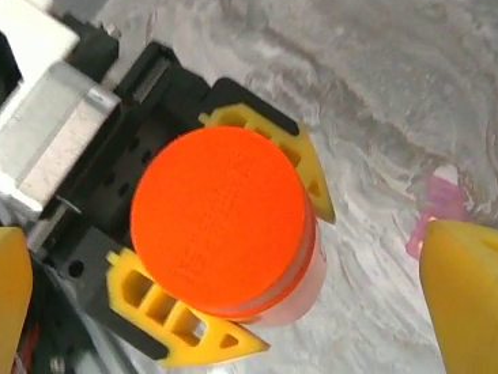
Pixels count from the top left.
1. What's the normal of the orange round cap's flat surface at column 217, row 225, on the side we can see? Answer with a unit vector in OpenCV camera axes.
[-0.04, -0.19, -0.98]
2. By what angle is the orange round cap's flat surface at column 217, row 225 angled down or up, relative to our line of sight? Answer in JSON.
{"direction": "up", "degrees": 7}
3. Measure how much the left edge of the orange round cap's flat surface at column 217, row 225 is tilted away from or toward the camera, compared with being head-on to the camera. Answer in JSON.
{"direction": "away", "degrees": 6}
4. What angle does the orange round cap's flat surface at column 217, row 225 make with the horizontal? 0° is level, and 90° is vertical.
26°
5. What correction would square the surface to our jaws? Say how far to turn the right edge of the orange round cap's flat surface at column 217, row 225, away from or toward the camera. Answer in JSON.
{"turn": "away", "degrees": 5}
